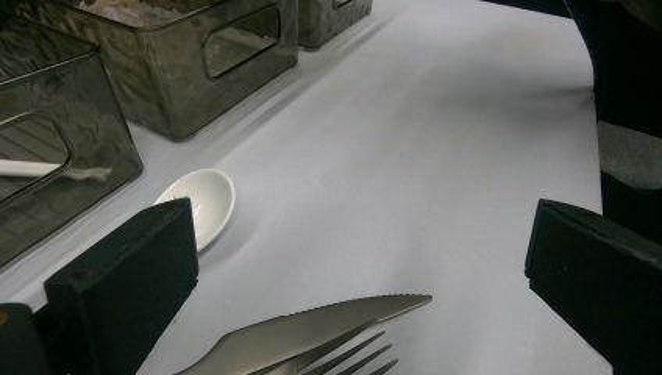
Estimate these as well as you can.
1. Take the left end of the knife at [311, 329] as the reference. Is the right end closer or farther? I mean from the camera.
Farther.
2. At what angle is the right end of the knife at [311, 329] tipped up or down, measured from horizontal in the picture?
16° up.
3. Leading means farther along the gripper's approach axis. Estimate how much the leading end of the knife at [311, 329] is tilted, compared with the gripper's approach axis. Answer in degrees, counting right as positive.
72
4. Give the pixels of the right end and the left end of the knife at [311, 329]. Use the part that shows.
[430, 293] and [178, 367]
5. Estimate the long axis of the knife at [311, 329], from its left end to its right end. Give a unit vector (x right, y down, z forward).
(0.95, -0.17, 0.28)
